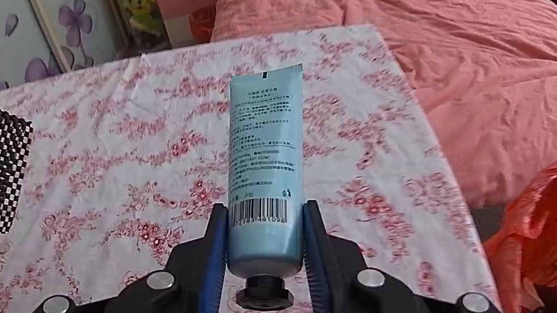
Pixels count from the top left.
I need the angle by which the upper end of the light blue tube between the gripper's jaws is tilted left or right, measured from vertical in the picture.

1 deg right.

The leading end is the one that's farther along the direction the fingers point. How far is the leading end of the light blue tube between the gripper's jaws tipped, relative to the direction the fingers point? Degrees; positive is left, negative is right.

-1

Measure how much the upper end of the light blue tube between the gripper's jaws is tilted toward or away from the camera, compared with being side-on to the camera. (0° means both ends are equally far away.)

39 deg away.

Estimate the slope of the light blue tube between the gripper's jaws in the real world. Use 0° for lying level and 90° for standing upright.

7 deg.

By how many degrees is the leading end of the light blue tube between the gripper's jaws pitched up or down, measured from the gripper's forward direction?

33 deg up.

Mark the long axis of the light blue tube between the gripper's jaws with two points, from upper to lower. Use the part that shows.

[267, 63] and [265, 279]

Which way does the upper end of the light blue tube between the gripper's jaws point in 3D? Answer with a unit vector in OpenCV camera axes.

(-0.01, -0.79, 0.61)

